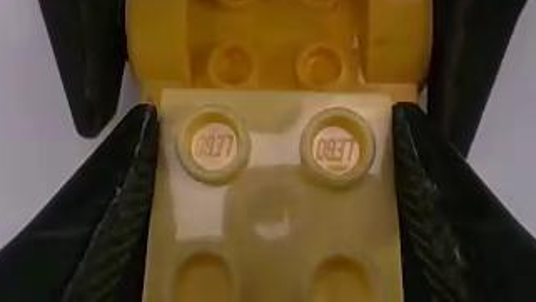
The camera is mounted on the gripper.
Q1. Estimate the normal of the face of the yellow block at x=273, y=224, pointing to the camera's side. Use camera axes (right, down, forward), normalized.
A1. (-0.02, -0.03, -1.00)

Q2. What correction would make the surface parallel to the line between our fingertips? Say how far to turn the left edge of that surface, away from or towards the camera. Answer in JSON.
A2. {"turn": "towards", "degrees": 2}

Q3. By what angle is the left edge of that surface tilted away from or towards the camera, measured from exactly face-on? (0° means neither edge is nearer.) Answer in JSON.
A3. {"direction": "away", "degrees": 1}

